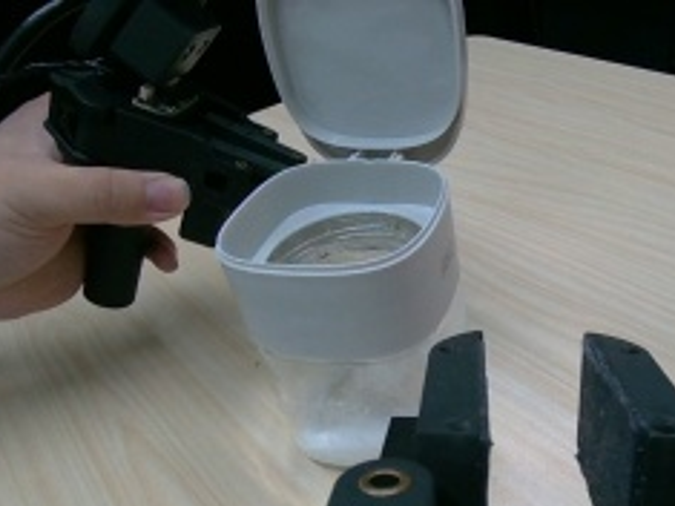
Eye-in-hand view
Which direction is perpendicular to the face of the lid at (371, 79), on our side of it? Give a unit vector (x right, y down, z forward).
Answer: x=-0.41, y=0.42, z=-0.81
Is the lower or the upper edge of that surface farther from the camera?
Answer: The lower edge.
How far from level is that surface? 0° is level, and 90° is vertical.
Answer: 81°.
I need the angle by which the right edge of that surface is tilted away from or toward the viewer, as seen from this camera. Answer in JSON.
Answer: {"direction": "toward", "degrees": 22}
